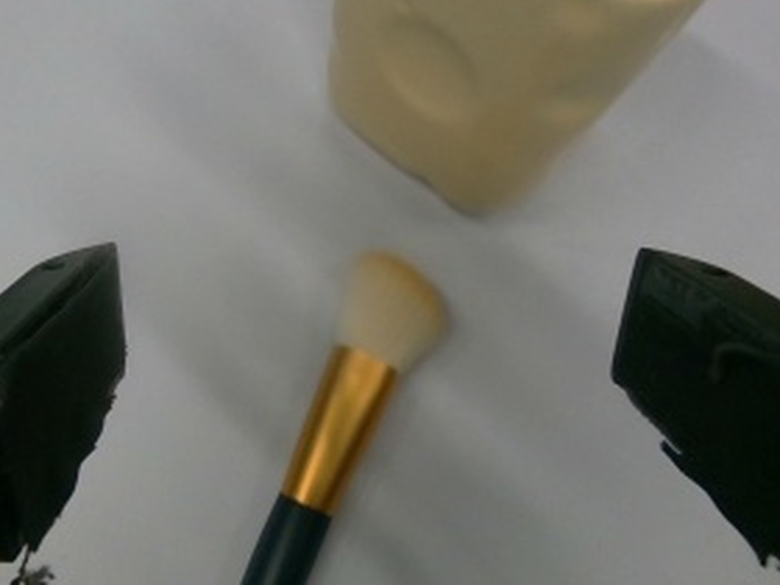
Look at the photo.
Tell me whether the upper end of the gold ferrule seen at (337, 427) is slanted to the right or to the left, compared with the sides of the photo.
Right
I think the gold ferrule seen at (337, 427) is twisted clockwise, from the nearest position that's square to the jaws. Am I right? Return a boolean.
True
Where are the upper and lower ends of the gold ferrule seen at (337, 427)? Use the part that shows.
(367, 353) and (306, 504)
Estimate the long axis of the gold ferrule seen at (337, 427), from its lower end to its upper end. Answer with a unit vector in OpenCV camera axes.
(0.36, -0.90, 0.26)
